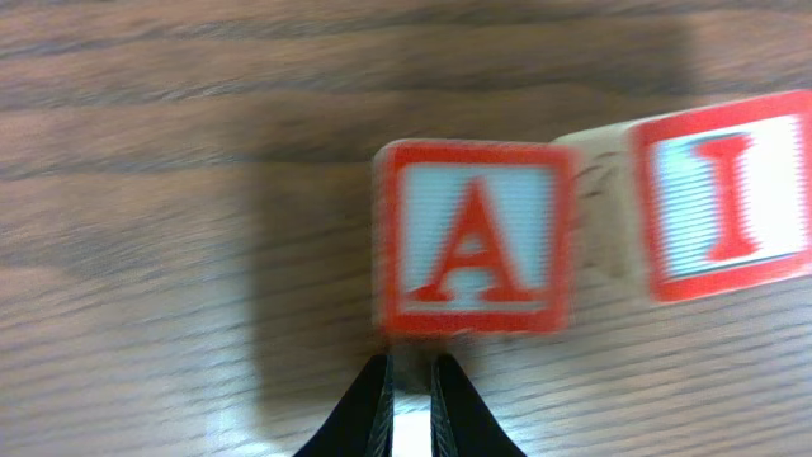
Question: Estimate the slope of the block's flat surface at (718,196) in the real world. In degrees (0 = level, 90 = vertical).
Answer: 1°

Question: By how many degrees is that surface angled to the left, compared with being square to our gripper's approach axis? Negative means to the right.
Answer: -3

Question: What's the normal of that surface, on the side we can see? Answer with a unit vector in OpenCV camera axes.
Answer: x=0.04, y=0.14, z=-0.99

